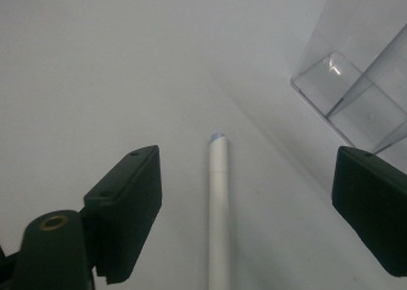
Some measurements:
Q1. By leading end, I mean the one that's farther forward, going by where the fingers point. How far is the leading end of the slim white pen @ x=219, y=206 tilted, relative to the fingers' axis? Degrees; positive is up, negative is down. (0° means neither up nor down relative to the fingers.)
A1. 52

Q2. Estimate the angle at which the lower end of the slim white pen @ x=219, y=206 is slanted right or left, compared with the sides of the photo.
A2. 0 degrees

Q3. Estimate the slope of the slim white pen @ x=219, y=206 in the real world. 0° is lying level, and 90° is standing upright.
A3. 2 degrees

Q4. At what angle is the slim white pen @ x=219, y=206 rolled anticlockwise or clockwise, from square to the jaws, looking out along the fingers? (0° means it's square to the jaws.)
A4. 0 degrees

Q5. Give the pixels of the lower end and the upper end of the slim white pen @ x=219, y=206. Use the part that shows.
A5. x=219, y=289 and x=218, y=133

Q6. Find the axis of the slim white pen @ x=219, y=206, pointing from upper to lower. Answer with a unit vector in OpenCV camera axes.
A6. (-0.02, 0.94, -0.34)

